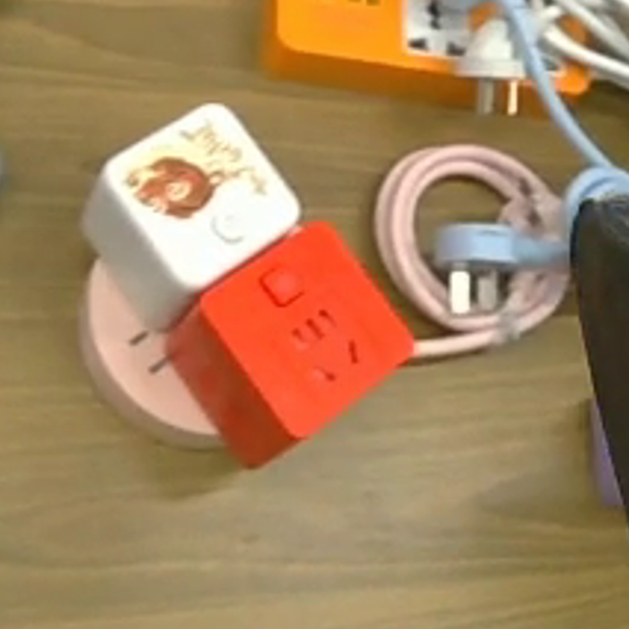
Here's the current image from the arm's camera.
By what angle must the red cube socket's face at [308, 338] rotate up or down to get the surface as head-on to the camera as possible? Turn it down by 16 degrees
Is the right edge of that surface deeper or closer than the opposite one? Deeper
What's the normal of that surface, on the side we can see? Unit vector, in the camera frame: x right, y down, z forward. x=0.33, y=-0.28, z=-0.90
